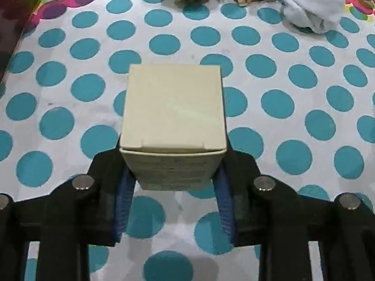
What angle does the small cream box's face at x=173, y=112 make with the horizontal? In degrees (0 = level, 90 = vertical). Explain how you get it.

Normal (right, down, forward): (0.07, -0.32, -0.94)
Up: (0.06, -0.45, -0.89)
Result: 8 degrees.

